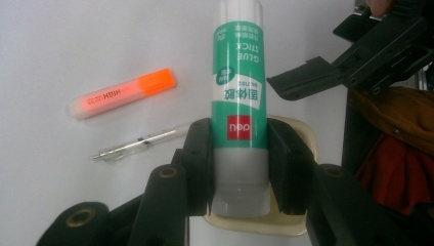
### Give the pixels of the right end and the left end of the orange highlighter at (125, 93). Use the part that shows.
(173, 77) and (69, 111)

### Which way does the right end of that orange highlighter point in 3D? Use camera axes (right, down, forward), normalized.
x=0.90, y=-0.36, z=0.23

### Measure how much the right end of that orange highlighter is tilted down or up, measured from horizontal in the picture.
Up by 19 degrees

